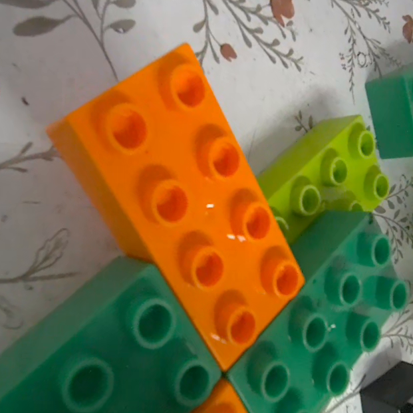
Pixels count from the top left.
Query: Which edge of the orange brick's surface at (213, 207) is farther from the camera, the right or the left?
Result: The right edge.
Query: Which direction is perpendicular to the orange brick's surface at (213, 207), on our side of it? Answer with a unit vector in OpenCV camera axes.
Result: x=0.45, y=-0.01, z=-0.89
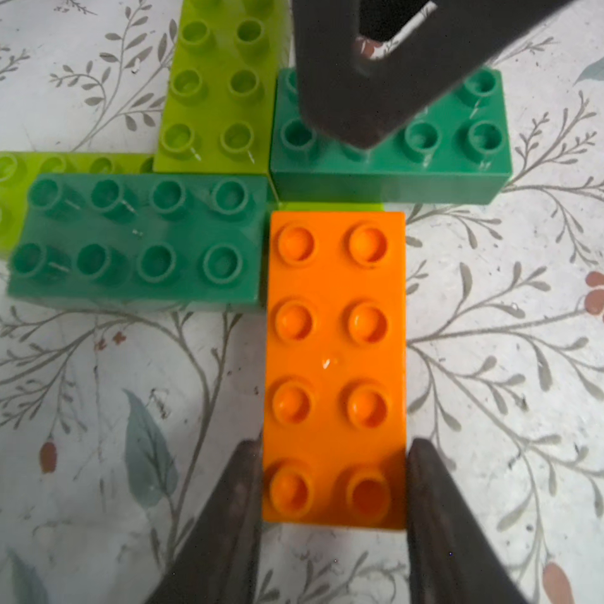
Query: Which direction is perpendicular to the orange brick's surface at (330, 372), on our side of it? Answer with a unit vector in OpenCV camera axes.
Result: x=-0.16, y=-0.02, z=-0.99
